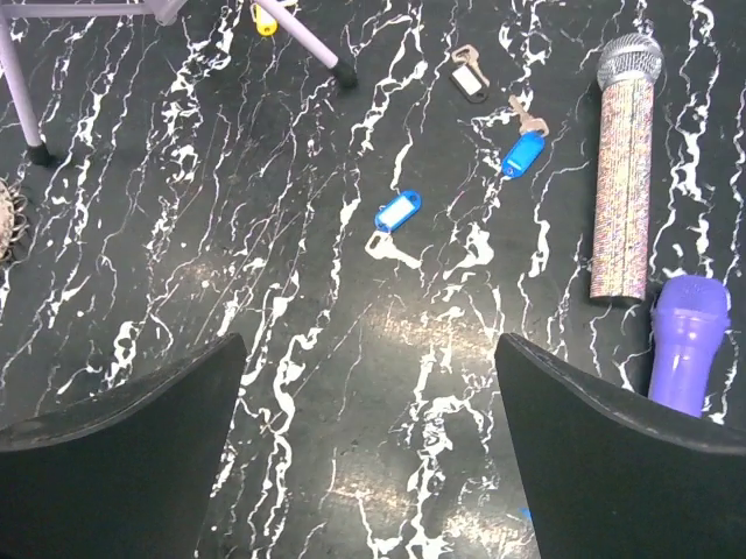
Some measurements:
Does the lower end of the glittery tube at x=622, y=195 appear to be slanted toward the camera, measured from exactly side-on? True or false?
true

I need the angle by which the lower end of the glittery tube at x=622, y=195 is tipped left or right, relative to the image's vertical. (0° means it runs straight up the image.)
left by 3°

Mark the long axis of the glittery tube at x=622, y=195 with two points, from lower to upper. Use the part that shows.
x=616, y=303 and x=627, y=80

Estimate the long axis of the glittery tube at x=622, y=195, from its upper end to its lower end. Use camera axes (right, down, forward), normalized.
[-0.14, 0.98, -0.17]

